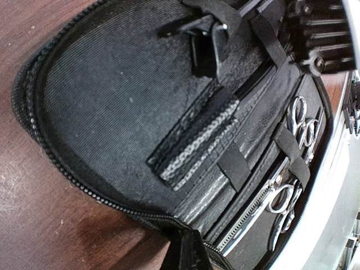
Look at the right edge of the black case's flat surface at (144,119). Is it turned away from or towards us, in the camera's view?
Away
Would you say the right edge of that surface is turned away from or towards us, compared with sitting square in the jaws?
Away
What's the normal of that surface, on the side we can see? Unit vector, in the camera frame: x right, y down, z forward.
(0.43, 0.09, -0.90)
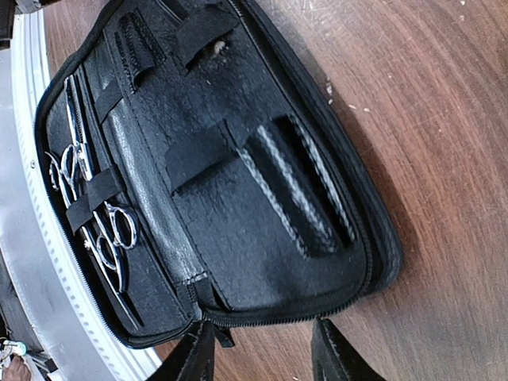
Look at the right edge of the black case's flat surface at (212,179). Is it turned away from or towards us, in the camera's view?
Towards
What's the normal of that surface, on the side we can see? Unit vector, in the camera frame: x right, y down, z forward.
(-0.44, 0.16, -0.88)
